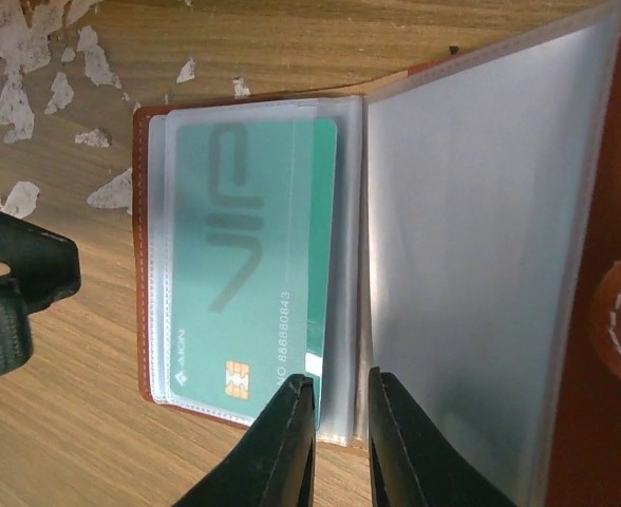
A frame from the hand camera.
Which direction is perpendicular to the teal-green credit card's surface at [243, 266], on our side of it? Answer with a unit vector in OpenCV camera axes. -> (-0.46, 0.04, -0.89)
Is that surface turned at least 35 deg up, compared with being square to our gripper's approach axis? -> No.
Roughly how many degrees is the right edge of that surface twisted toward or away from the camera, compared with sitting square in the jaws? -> Toward by 23 deg.
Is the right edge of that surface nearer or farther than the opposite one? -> Nearer.
